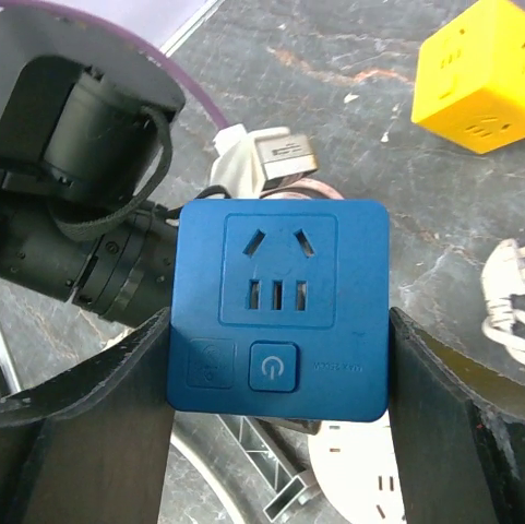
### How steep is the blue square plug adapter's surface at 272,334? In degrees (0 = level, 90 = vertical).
19°.

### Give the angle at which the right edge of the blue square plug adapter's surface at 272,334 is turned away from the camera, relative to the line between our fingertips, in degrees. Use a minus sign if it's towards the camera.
-6

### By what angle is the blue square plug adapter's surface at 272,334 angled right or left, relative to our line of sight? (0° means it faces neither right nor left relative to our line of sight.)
8° left.

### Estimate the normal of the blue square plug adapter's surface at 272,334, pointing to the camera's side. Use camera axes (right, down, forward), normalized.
x=-0.15, y=-0.11, z=-0.98

